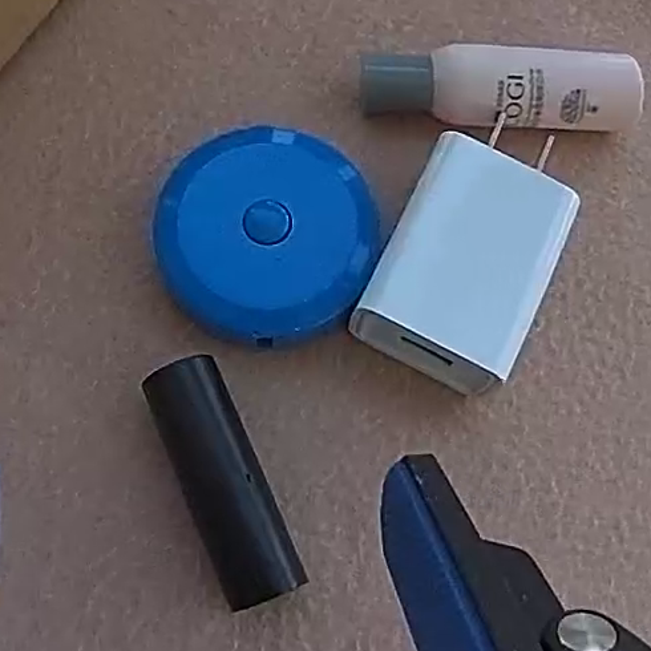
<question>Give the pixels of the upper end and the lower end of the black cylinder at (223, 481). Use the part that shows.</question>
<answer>(173, 362) and (273, 598)</answer>
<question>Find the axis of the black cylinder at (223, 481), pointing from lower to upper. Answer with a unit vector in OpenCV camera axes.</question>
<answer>(-0.42, -0.88, 0.21)</answer>
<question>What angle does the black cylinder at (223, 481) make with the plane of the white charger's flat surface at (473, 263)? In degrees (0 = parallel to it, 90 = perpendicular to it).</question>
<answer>1 degree</answer>
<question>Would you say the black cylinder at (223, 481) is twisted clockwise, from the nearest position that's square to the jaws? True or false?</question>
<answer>false</answer>
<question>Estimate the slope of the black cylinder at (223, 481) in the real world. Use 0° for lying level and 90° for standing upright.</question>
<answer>1 degree</answer>
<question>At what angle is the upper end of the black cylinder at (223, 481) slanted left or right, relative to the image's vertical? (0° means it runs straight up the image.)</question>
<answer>left by 23 degrees</answer>
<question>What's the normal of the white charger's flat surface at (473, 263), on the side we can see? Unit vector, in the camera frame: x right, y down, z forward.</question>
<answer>(0.09, -0.26, -0.96)</answer>
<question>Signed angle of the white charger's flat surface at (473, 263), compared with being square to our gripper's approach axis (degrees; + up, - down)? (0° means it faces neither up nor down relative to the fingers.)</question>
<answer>34</answer>
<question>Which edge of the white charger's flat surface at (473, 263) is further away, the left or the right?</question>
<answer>right</answer>
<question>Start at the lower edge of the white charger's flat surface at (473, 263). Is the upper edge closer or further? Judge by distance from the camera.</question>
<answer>further</answer>
